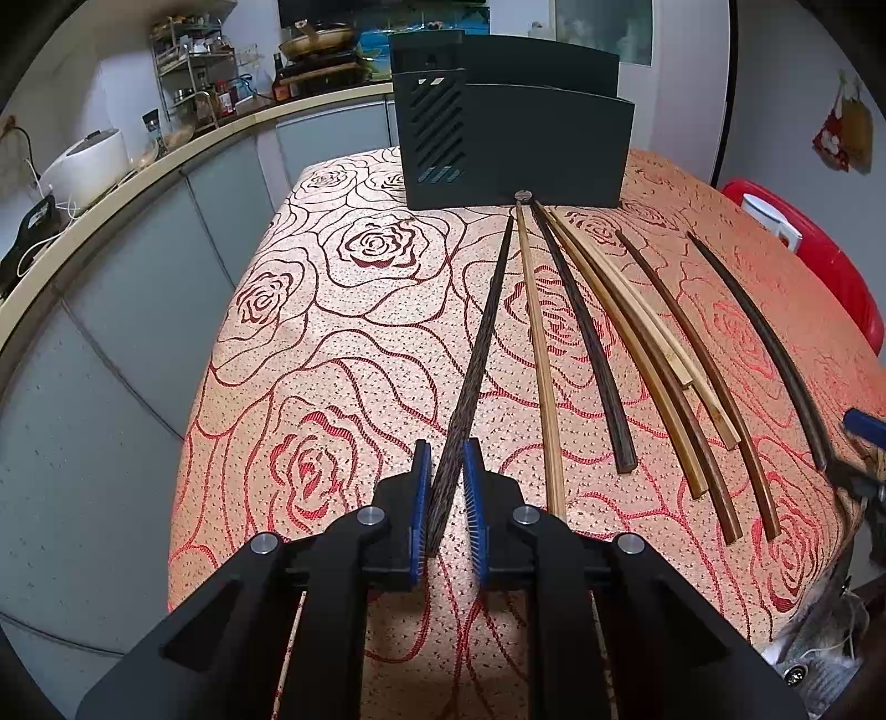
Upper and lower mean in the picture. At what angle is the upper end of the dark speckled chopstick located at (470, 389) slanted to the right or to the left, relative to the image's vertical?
14° right
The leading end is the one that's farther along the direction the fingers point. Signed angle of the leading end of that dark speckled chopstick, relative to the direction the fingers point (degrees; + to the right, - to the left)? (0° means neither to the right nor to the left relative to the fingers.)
18
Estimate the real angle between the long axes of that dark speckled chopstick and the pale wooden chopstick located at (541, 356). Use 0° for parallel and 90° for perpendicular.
9°
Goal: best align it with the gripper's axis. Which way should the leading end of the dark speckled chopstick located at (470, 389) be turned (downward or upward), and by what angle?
turn it 36° down
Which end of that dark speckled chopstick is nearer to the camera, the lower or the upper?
lower
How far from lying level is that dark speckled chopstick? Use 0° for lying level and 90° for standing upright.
0°
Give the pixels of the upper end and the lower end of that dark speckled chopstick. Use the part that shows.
(512, 215) and (423, 561)
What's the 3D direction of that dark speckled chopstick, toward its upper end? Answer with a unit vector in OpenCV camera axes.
x=0.25, y=-0.74, z=0.63
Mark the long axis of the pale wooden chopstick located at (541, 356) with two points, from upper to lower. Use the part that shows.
(512, 193) and (554, 522)
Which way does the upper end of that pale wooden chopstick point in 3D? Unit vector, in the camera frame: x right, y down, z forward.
x=0.09, y=-0.76, z=0.64
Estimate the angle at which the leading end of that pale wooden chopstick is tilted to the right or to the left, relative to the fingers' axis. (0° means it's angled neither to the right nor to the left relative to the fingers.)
7° right
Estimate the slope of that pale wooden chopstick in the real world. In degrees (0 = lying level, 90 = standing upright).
1°
